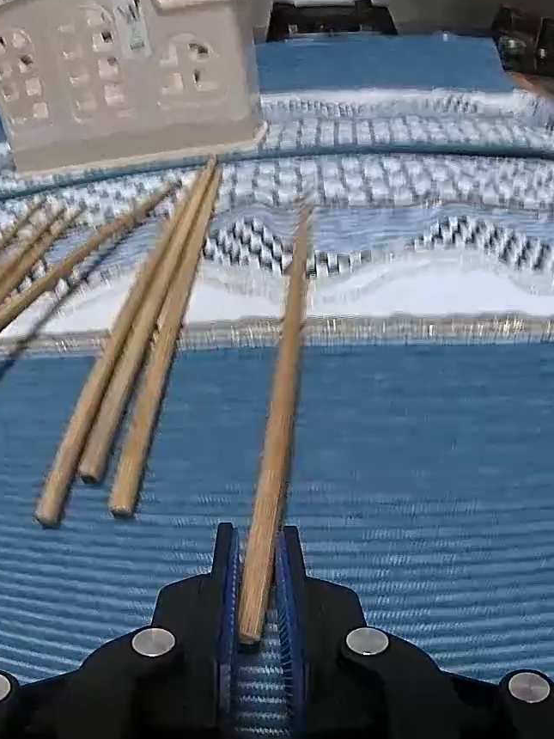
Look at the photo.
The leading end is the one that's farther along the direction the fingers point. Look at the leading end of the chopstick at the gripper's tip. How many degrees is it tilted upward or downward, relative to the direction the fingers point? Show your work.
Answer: Ends: upper (307, 203); lower (246, 644)
Axis, lower to upper (right, down, forward): (0.10, -0.67, 0.73)
Fingers: (-0.05, -0.18, 0.98)
Result: 32 deg upward.
